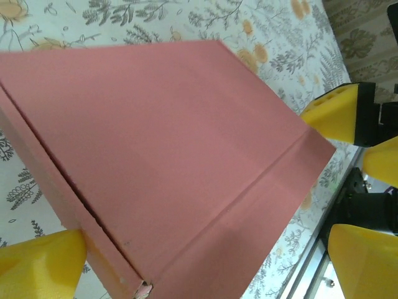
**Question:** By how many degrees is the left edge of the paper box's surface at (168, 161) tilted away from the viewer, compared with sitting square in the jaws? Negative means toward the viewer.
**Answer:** -26

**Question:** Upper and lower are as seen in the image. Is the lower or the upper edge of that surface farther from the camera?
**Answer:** upper

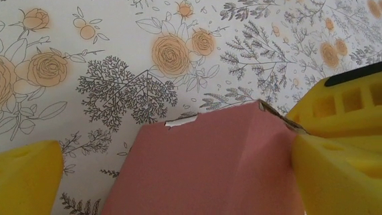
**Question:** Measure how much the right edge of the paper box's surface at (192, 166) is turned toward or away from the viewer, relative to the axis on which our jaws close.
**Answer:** toward by 48 deg

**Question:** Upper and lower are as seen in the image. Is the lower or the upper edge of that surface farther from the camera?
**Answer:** upper

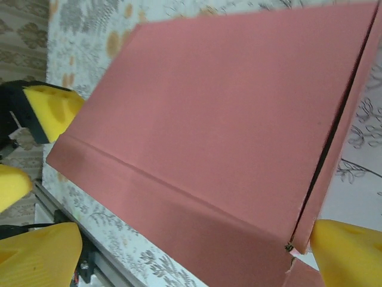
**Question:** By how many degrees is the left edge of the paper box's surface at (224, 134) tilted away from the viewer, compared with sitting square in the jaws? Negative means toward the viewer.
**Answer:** 29

